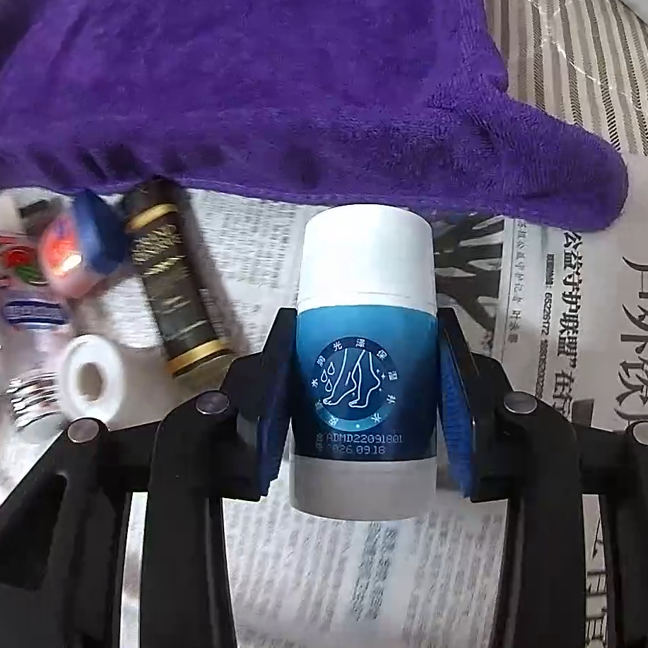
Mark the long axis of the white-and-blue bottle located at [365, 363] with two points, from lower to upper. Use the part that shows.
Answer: [365, 520] and [366, 205]
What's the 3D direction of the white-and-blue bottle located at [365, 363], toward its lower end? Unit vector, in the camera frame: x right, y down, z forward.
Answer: x=-0.03, y=0.98, z=-0.17
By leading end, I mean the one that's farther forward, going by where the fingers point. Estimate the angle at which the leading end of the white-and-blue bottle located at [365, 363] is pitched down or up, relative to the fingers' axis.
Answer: Up by 50°.
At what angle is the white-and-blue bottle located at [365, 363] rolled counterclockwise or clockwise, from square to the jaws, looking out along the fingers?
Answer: 0°.
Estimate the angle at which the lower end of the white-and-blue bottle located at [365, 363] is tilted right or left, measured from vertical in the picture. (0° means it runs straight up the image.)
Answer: 0°.
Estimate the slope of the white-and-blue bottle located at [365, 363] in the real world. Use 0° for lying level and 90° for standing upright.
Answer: 1°.
